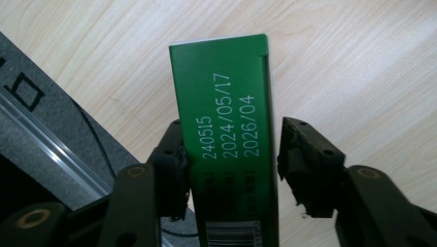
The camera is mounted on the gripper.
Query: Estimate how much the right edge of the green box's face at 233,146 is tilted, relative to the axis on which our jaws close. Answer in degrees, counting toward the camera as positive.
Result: 3
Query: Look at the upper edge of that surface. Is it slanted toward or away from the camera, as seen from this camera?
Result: toward the camera
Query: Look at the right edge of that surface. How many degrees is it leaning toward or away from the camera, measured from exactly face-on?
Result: 0°
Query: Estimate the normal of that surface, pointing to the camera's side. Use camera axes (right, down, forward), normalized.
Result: [-0.06, 0.25, -0.97]
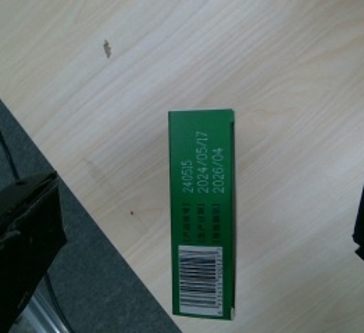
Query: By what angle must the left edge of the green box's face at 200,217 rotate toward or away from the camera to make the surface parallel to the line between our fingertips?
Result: turn it toward the camera by 9°
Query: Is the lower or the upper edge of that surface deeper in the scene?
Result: the lower edge
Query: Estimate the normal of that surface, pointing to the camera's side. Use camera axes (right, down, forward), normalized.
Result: [-0.14, 0.09, -0.99]
